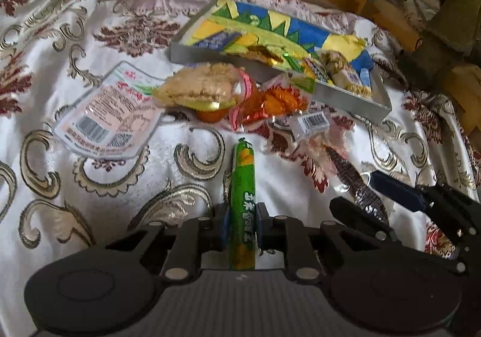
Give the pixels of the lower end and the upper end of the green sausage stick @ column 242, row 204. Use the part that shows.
column 243, row 269 and column 242, row 138
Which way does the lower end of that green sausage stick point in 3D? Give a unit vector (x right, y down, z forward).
(0.00, 0.78, -0.62)
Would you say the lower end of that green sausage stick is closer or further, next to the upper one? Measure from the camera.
Closer
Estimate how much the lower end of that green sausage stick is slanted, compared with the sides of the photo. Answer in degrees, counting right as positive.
0
